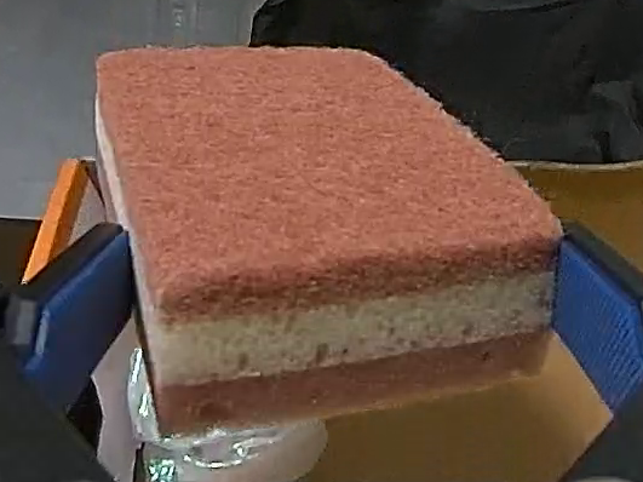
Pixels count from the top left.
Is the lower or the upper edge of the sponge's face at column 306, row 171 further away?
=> the upper edge
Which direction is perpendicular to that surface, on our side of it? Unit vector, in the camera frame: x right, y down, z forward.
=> x=0.03, y=-0.83, z=-0.55
